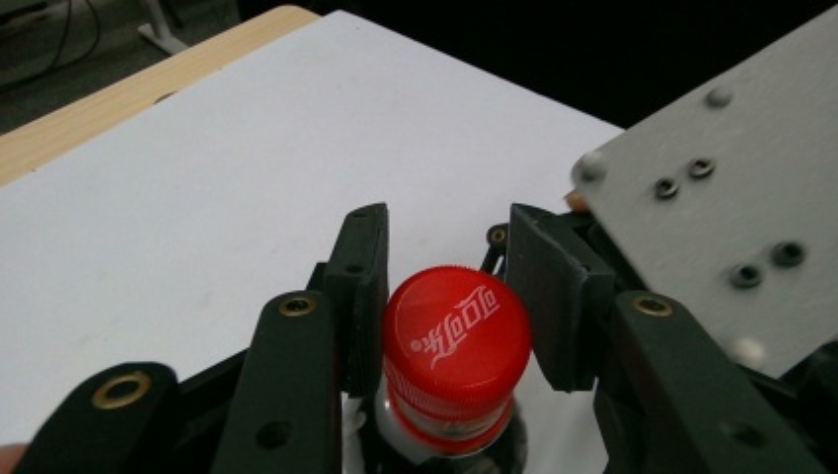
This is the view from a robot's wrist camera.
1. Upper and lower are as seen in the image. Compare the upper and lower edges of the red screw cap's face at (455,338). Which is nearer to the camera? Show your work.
Normal (right, down, forward): [0.04, -0.63, -0.78]
Result: lower
